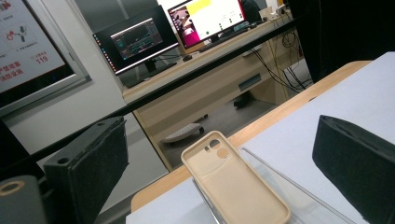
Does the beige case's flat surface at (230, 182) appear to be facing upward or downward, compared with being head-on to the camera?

Upward

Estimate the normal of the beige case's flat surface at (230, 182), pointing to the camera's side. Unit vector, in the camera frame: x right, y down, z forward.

(-0.16, -0.59, -0.79)

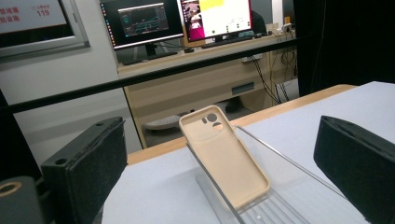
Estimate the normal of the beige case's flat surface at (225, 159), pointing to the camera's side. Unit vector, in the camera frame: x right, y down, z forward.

(0.04, -0.60, -0.80)

